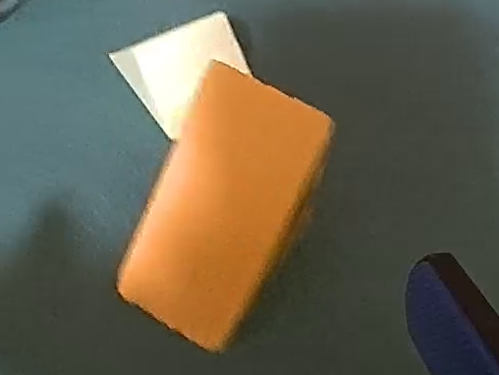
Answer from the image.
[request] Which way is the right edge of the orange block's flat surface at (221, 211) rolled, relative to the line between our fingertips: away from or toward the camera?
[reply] Toward.
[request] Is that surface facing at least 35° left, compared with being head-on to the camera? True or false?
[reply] False.
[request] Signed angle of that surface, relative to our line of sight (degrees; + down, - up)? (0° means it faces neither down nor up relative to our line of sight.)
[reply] 12
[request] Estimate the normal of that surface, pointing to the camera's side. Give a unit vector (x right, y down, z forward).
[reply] x=-0.29, y=0.16, z=-0.94
